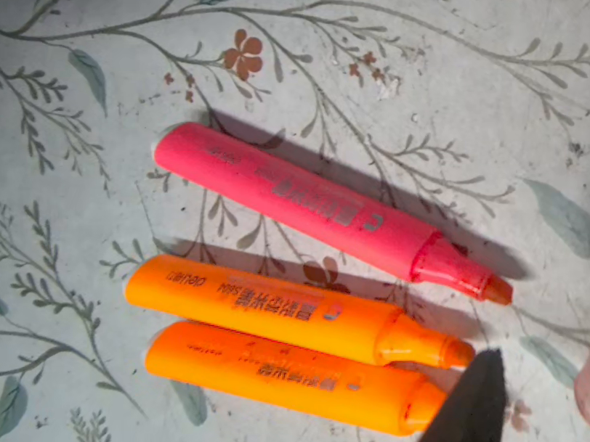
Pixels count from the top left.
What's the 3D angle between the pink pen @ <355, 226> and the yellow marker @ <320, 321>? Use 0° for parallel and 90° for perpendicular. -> 12 degrees
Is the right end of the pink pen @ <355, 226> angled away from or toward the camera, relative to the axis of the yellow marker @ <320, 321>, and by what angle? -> away by 6 degrees
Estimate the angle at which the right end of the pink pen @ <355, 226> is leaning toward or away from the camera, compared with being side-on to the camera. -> toward by 35 degrees
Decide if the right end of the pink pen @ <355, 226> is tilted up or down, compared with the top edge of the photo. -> down
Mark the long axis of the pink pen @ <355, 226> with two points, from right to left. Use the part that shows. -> <512, 296> and <161, 138>
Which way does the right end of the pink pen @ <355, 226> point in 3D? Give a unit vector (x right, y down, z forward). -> (0.71, 0.38, -0.59)
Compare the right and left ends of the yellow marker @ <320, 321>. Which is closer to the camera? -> right
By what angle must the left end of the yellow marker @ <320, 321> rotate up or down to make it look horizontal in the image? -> turn it down by 14 degrees
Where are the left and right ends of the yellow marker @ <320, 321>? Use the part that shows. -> <133, 273> and <472, 358>
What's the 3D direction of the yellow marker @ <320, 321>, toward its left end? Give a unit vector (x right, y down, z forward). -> (-0.71, -0.19, 0.68)
